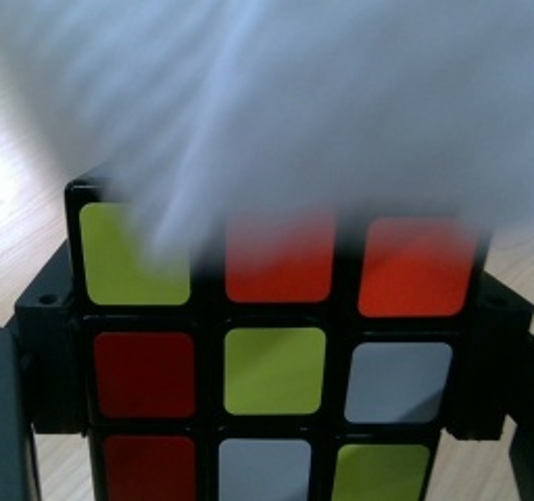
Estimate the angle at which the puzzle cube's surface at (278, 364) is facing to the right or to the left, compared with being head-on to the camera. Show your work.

Normal (right, down, forward): [0.07, 0.24, -0.97]
Result: To the right by 6°

